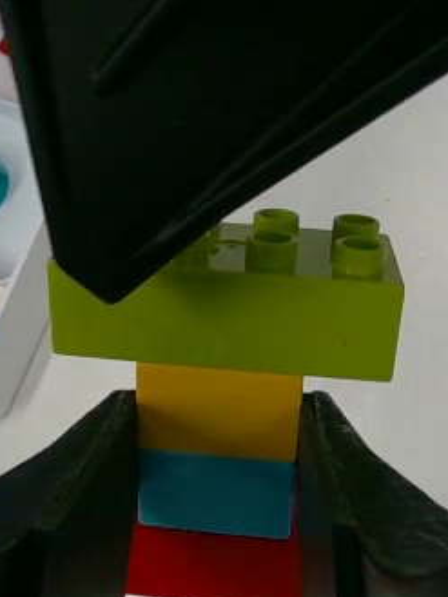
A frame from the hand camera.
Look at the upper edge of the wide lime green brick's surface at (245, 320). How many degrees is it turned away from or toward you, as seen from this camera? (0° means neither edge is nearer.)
21 degrees toward
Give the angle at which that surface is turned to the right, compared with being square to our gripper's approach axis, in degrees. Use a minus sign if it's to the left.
-5
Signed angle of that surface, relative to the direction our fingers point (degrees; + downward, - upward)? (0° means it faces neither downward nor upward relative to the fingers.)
-29
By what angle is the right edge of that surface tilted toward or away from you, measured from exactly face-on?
5 degrees toward
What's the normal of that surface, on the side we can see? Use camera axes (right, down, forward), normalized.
[-0.10, 0.33, -0.94]
